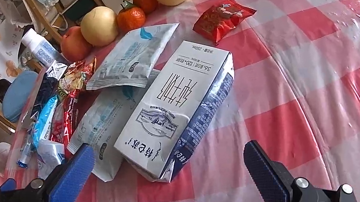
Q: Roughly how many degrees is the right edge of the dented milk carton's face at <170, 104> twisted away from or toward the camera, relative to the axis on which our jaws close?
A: toward the camera by 19°
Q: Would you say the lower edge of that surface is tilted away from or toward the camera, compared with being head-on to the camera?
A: toward the camera
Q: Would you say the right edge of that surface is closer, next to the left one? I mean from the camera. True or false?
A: true
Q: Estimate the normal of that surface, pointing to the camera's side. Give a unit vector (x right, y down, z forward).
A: [-0.27, -0.45, -0.85]
